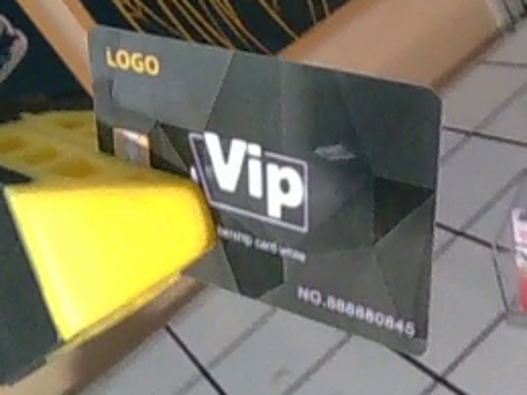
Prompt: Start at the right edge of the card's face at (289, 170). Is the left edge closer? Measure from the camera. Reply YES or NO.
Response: NO

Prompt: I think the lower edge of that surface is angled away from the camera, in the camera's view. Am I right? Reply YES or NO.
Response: YES

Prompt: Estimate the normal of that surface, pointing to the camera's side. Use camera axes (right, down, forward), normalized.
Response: x=-0.62, y=0.32, z=-0.72

